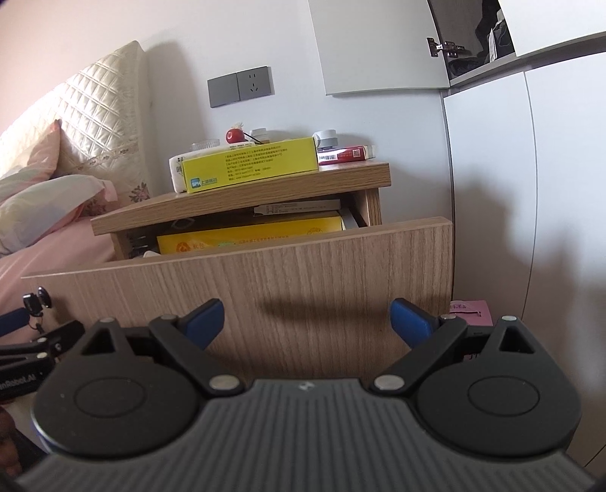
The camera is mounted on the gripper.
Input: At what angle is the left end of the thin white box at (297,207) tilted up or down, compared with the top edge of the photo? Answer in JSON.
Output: {"direction": "down", "degrees": 5}
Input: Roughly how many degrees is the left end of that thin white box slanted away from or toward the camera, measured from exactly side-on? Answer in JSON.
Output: {"direction": "toward", "degrees": 6}
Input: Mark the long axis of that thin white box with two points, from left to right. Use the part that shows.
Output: (253,212) and (340,204)
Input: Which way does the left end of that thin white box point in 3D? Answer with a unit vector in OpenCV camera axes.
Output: x=-0.99, y=0.10, z=-0.10
